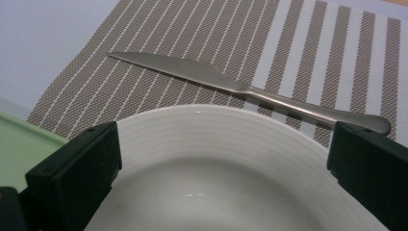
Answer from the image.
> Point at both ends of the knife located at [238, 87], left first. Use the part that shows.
[109, 46] and [387, 135]
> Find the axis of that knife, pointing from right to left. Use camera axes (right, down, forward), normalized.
(-0.94, -0.33, 0.13)
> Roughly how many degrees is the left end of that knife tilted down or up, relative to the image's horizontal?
Up by 18°.
